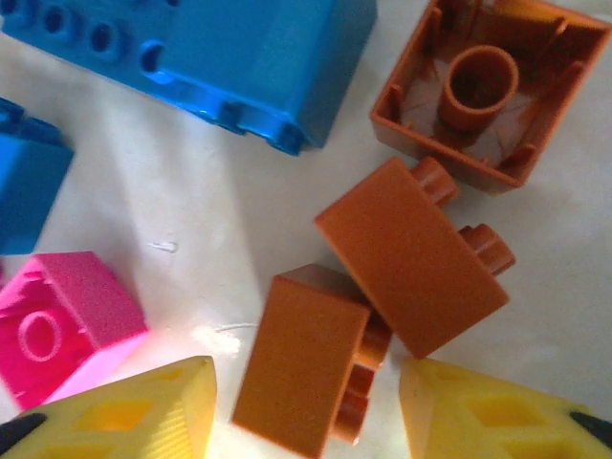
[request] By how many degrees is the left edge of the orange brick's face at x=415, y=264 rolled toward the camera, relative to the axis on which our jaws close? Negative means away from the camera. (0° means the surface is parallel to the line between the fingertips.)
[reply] -15
